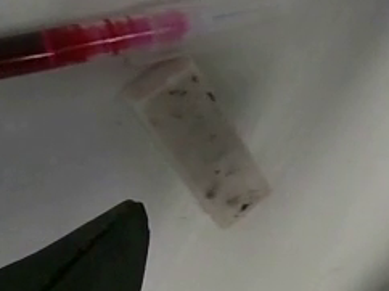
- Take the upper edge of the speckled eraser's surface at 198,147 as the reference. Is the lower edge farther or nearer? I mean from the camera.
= farther
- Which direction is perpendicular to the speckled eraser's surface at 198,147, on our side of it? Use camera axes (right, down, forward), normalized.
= (0.32, 0.39, -0.86)
